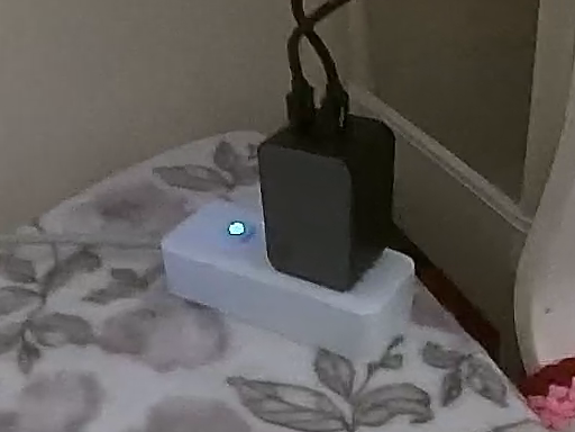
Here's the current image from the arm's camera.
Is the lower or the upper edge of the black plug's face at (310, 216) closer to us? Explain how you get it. Normal (right, down, forward): [-0.48, 0.51, -0.71]
Result: Upper
